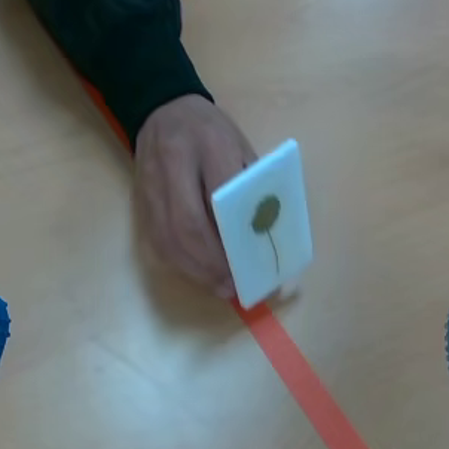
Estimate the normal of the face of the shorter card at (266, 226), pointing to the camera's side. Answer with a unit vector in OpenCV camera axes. x=0.61, y=0.35, z=-0.71
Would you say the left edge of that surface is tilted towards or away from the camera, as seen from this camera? Towards.
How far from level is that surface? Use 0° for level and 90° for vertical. 66 degrees.
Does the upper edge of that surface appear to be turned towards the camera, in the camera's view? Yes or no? Yes.
